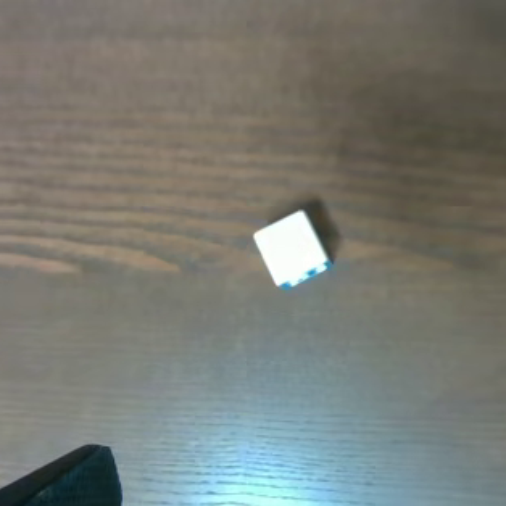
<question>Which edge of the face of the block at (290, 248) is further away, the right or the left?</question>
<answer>The left edge.</answer>
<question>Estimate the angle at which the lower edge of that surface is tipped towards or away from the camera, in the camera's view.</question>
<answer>Towards the camera by 8°.</answer>
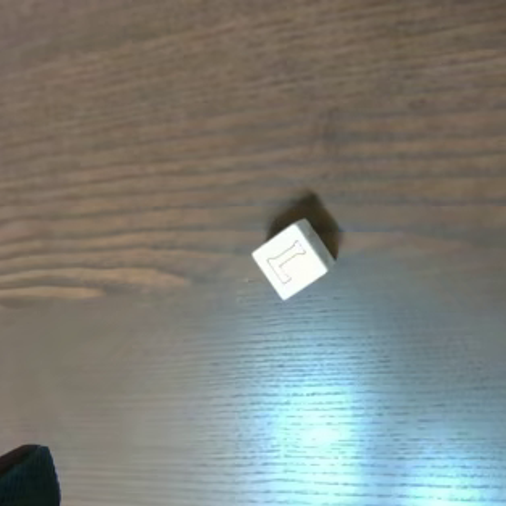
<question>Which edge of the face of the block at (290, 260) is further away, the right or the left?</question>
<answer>The left edge.</answer>
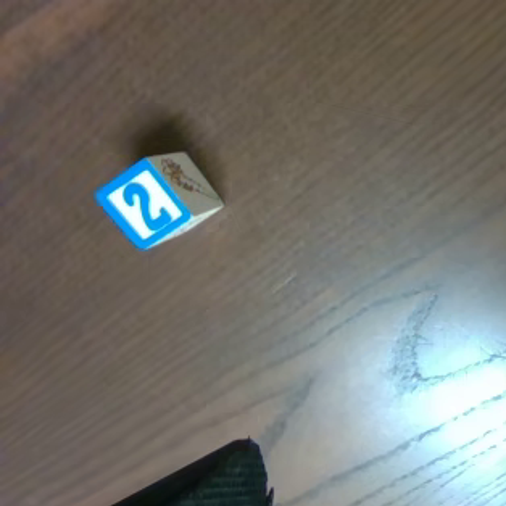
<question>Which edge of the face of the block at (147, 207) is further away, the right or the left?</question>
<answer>The left edge.</answer>
